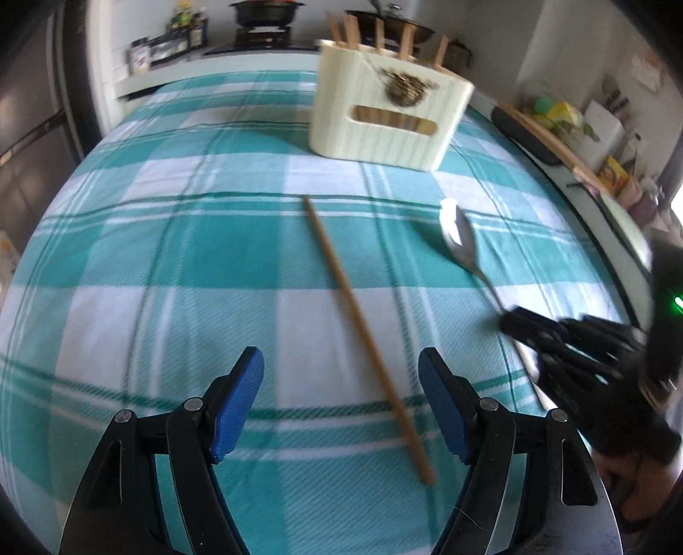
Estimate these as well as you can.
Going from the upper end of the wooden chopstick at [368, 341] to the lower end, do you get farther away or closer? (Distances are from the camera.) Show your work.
Ends: lower [431, 484]; upper [304, 196]
Axis, upper to lower (right, down, forward): x=0.36, y=0.80, z=-0.48
Result: Closer.

